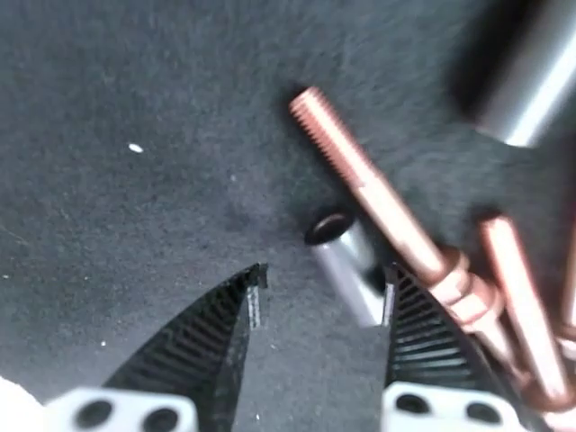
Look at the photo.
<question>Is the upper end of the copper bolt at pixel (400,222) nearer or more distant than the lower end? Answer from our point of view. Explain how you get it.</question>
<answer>Ends: upper (296,98); lower (525,369)
Axis, lower to upper (right, down, forward): [-0.66, -0.70, -0.28]
Result: Nearer</answer>
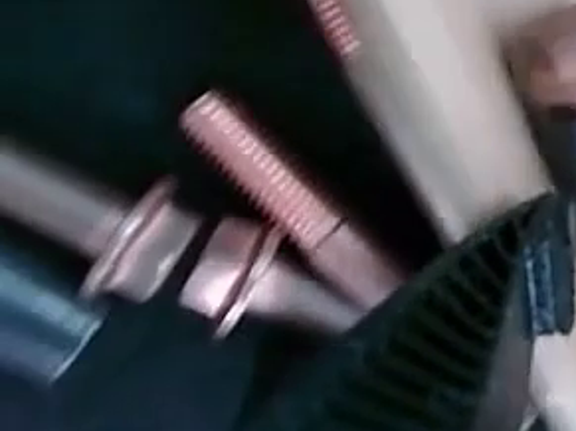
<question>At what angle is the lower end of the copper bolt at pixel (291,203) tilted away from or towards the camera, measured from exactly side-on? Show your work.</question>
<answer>Ends: lower (385,298); upper (194,103)
Axis, upper to lower (right, down, forward): [0.67, 0.72, 0.20]
Result: Away by 11°</answer>
